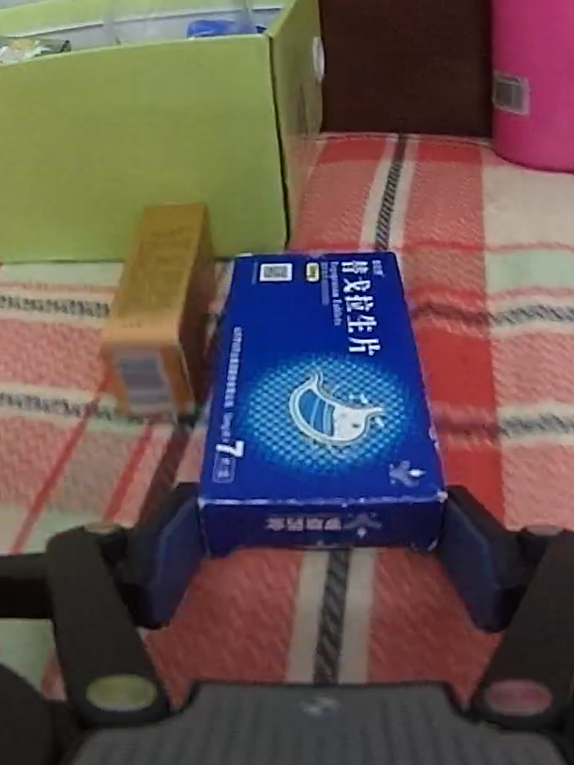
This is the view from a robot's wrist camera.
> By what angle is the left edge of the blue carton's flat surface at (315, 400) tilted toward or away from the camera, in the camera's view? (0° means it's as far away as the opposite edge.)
2° away from the camera
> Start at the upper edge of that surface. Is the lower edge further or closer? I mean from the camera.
closer
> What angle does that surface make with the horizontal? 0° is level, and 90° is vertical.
3°
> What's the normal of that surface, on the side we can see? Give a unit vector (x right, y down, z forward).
x=-0.05, y=-0.76, z=-0.65
